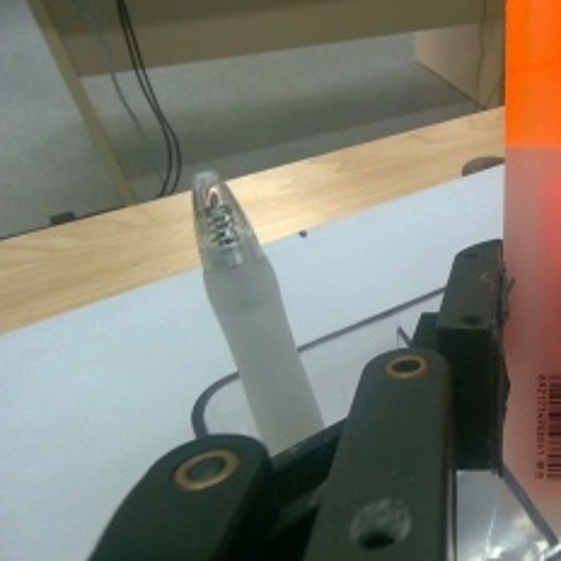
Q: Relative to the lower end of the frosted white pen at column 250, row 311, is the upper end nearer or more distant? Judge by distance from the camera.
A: Nearer.
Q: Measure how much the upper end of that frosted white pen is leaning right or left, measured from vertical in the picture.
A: Left by 19 degrees.
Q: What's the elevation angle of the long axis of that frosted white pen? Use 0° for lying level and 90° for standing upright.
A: 63 degrees.
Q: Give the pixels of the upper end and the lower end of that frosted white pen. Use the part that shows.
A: column 204, row 172 and column 296, row 443
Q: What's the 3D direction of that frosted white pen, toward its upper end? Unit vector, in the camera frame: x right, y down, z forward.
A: (-0.27, -0.93, -0.24)
